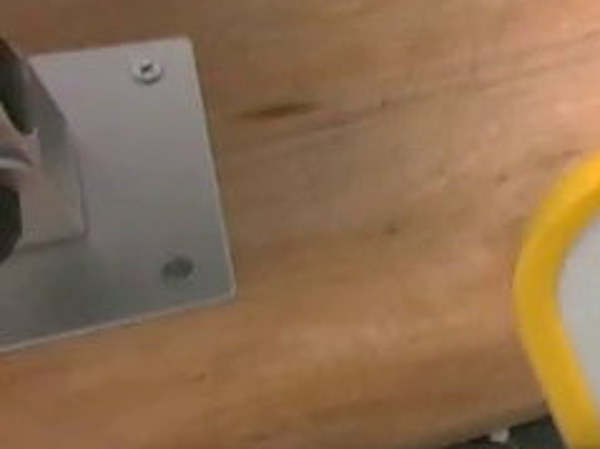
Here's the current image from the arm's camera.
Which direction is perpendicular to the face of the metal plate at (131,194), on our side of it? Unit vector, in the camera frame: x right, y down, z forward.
x=-0.14, y=-0.47, z=-0.87

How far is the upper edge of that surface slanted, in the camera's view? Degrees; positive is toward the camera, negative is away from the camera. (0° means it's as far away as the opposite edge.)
-31

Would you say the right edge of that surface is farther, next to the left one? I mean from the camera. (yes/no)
no

